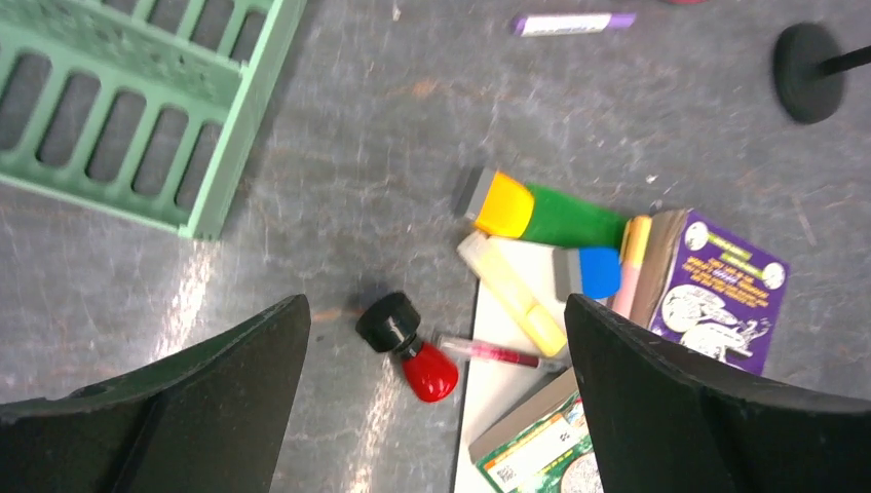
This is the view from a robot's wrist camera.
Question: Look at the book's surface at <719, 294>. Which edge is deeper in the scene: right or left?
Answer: Right

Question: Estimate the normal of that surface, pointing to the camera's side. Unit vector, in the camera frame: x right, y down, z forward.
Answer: x=0.24, y=-0.02, z=-0.97

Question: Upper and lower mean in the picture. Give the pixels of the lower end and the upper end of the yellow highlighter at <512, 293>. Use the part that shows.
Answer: <560, 351> and <466, 238>

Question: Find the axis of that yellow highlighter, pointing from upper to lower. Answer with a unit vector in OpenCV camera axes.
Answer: x=0.64, y=0.76, z=0.12

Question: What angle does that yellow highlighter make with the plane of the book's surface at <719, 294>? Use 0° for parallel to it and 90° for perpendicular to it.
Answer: 1°

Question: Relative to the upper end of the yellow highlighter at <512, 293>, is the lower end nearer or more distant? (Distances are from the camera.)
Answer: More distant

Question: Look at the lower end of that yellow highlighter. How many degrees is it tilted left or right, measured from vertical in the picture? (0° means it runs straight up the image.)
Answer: 40° right

